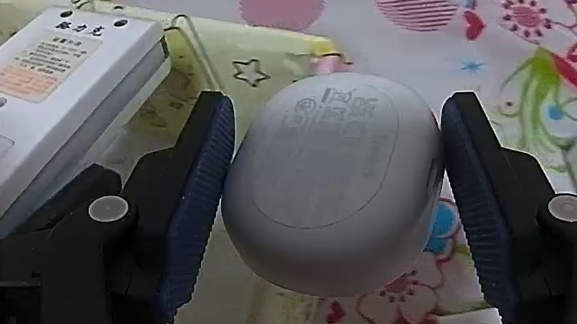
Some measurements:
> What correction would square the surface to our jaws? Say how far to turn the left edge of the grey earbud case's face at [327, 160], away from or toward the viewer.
turn it 5° toward the viewer
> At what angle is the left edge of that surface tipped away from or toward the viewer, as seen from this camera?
7° away from the viewer
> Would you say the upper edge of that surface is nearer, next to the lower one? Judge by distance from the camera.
no
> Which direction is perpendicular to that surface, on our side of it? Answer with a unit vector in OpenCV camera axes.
(-0.15, -0.56, -0.82)
